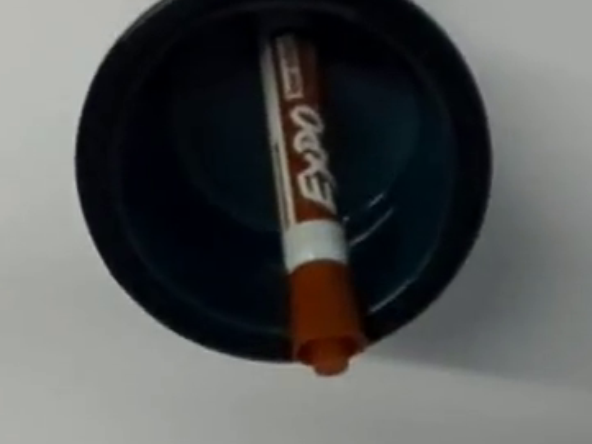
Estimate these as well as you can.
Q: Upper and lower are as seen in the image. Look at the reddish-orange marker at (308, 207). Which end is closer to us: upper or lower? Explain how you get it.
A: Ends: upper (284, 33); lower (332, 375)
Axis, lower to upper (right, down, forward): [-0.12, -0.86, 0.50]
Result: The lower end
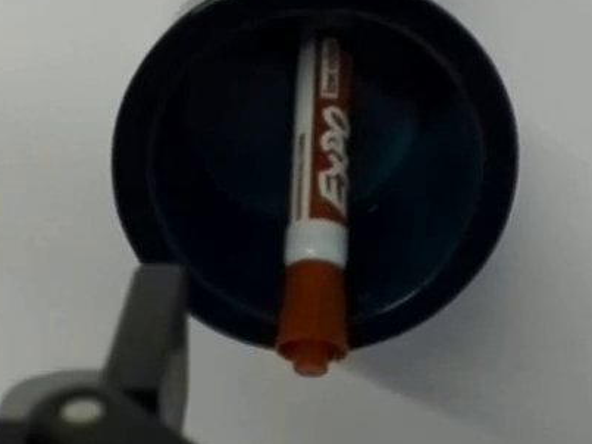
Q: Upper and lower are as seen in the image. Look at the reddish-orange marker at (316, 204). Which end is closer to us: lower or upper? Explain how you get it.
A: Ends: upper (326, 34); lower (306, 375)
Axis, lower to upper (right, down, forward): [0.06, -0.89, 0.46]
Result: The lower end
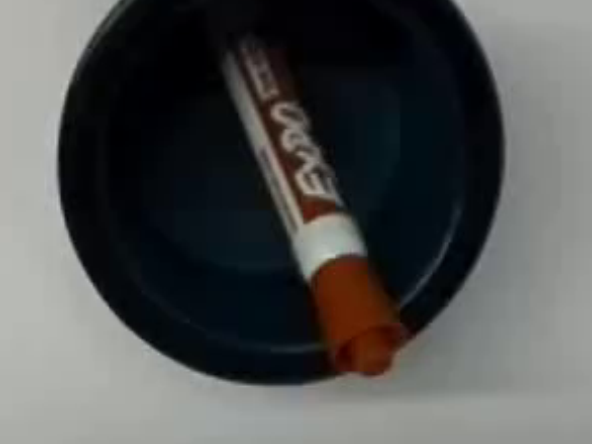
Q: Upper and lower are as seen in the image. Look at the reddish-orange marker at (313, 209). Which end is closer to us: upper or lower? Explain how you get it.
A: Ends: upper (239, 34); lower (382, 373)
Axis, lower to upper (right, down, forward): [-0.33, -0.75, 0.58]
Result: The lower end
